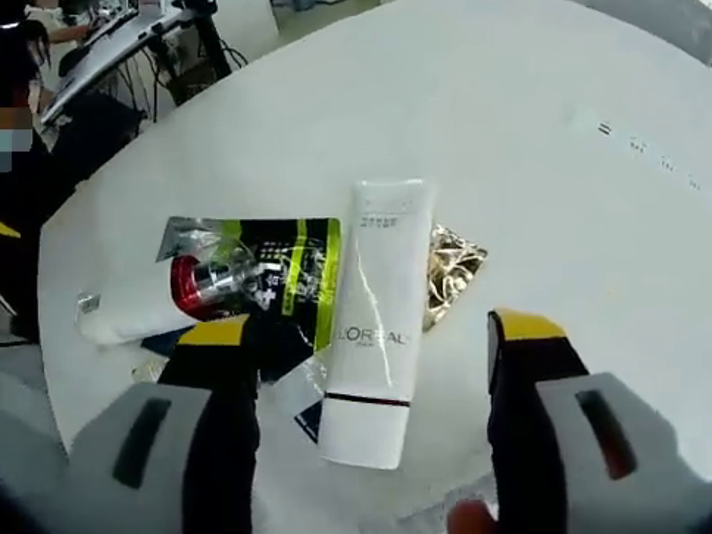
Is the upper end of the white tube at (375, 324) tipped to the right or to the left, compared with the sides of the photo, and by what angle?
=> To the right by 6°.
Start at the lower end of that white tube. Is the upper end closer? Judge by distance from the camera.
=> Nope.
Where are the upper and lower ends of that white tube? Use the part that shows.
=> (388, 178) and (359, 466)
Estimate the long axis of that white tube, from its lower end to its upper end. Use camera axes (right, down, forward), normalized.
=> [0.13, -0.84, 0.52]
